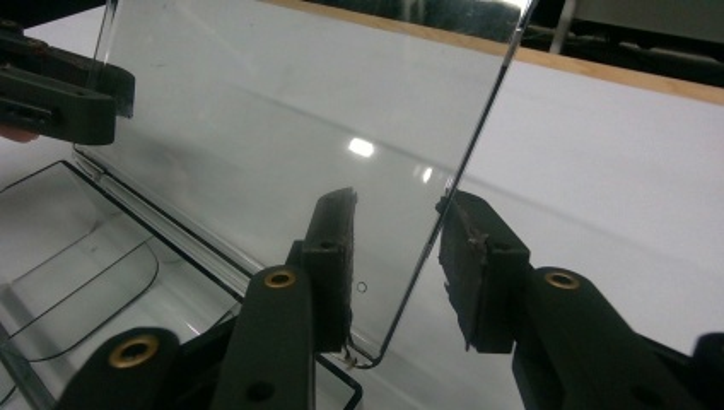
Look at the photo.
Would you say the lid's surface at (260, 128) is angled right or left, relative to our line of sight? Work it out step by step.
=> Normal (right, down, forward): (-0.38, -0.03, -0.92)
Result: Left.
